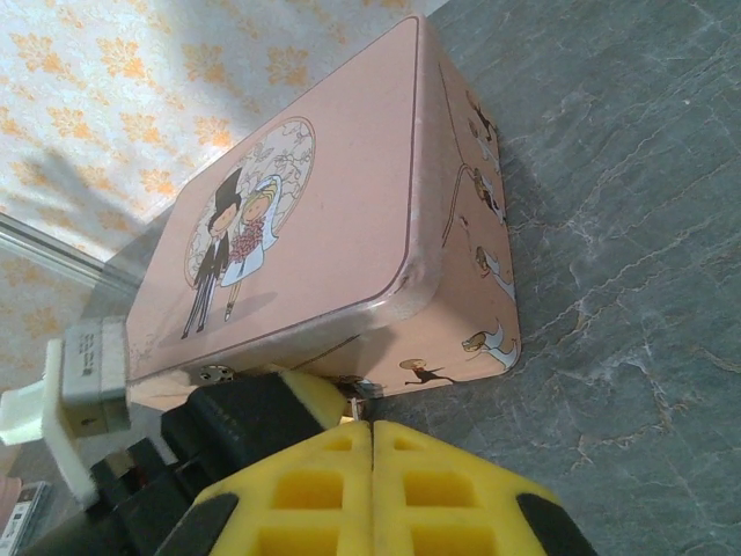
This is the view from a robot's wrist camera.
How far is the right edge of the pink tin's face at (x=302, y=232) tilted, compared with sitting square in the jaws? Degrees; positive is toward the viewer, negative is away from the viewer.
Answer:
40
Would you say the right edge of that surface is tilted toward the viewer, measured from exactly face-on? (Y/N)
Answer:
Y
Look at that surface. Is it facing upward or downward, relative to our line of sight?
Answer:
Up
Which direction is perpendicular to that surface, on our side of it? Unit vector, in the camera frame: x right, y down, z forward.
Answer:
(-0.64, -0.44, -0.62)
